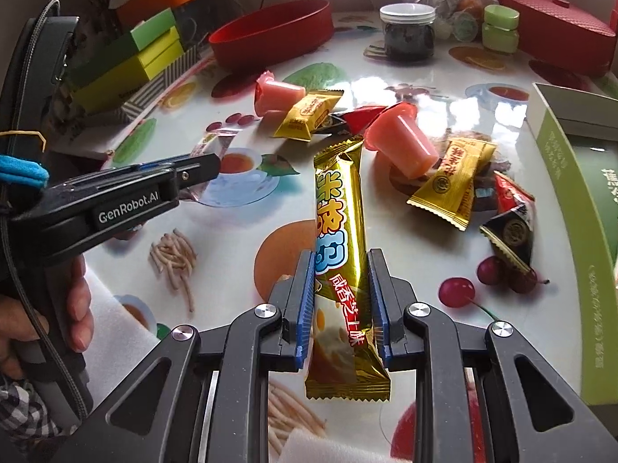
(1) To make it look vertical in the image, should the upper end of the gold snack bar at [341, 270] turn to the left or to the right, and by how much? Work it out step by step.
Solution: Ends: upper [336, 136]; lower [345, 402]
Result: Turn it right by 2 degrees.
